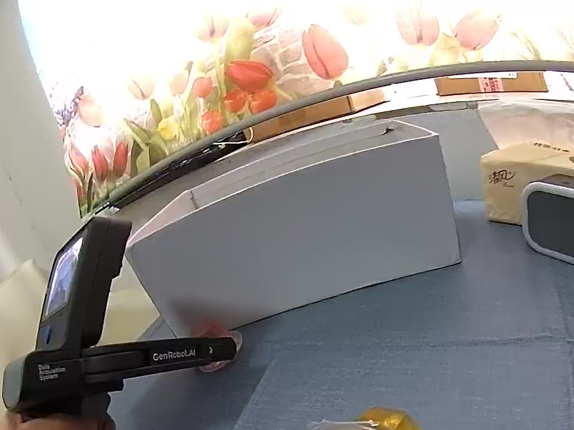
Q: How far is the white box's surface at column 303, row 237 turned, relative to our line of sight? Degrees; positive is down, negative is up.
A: 21
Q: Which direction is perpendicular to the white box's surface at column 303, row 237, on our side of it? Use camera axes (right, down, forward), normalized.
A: [-0.06, 0.30, -0.95]
